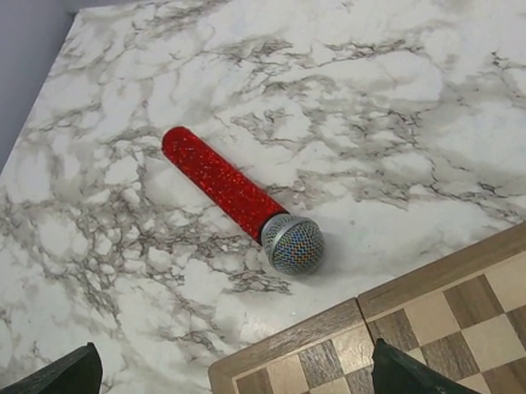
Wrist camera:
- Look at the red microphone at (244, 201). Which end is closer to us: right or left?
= The right end.
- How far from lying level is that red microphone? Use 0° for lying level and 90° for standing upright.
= 4 degrees.
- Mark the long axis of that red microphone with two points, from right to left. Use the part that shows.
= (317, 266) and (166, 132)
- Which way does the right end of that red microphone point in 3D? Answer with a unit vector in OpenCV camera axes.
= x=0.56, y=0.46, z=-0.69
